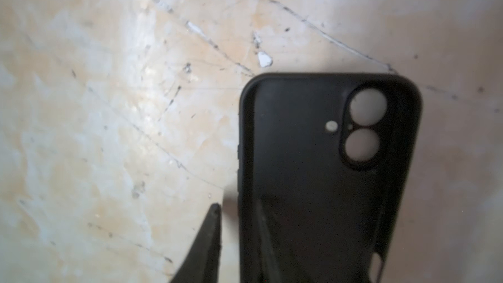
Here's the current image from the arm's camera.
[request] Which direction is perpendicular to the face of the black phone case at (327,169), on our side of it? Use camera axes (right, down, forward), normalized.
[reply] (0.02, 0.36, -0.93)
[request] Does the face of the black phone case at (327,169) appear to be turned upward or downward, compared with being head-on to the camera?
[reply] Downward
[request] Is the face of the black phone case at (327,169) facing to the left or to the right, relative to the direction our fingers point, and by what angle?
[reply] To the left by 3°
